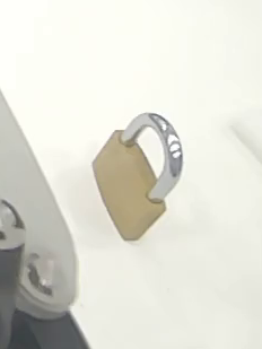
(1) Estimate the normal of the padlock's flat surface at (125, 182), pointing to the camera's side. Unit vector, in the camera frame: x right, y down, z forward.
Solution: x=-0.81, y=0.11, z=-0.57
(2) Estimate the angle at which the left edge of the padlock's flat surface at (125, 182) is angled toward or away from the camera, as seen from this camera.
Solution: 56° away
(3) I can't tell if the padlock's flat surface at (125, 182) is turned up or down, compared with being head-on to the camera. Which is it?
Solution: down
